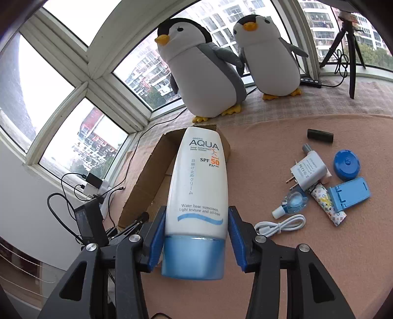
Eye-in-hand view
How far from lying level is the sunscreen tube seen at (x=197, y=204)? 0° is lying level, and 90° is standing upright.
1 degree
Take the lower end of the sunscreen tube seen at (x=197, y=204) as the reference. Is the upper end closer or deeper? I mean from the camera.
deeper
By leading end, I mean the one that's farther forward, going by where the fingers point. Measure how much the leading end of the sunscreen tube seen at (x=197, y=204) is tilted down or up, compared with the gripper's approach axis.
up by 43 degrees
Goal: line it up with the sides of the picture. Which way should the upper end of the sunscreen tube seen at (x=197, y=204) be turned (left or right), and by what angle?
turn it left by 5 degrees
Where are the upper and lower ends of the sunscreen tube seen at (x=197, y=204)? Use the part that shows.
(x=203, y=127) and (x=190, y=280)
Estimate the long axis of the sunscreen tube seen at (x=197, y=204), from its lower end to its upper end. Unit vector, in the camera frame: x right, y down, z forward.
(0.08, -0.80, 0.59)
